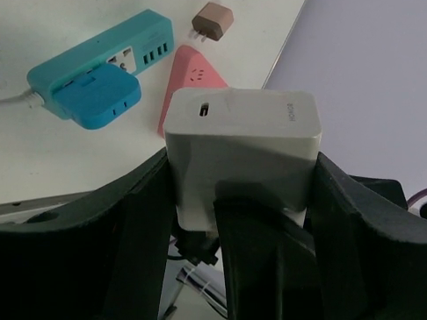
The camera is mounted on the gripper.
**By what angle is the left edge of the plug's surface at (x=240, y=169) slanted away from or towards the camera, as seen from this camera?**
3° away from the camera

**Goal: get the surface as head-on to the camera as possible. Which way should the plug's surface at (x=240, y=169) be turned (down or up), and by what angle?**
turn it 45° up

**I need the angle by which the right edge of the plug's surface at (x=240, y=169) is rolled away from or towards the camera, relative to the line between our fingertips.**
1° away from the camera

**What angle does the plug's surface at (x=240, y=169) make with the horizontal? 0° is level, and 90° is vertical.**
58°

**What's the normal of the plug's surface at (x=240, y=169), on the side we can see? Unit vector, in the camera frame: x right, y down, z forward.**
x=-0.10, y=0.68, z=-0.72

